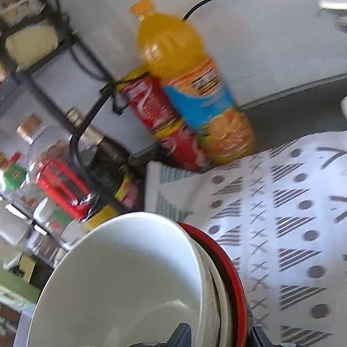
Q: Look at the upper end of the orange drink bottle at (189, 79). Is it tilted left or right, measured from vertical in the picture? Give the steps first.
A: Ends: upper (137, 2); lower (237, 160)
Result: left
